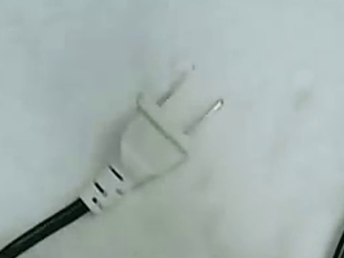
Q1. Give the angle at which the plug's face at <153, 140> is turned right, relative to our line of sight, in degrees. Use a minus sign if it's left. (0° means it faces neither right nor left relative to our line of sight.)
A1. -10

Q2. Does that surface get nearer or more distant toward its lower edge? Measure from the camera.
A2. nearer

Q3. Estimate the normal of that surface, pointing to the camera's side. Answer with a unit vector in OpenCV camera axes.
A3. [-0.13, -0.42, -0.90]

